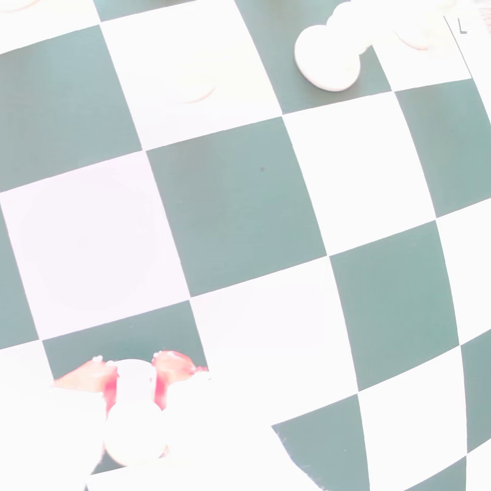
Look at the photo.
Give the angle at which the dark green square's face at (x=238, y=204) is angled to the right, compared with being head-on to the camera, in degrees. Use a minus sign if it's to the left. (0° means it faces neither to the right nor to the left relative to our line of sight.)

10

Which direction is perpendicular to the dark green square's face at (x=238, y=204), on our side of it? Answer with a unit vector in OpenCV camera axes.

(0.19, -0.07, -0.98)

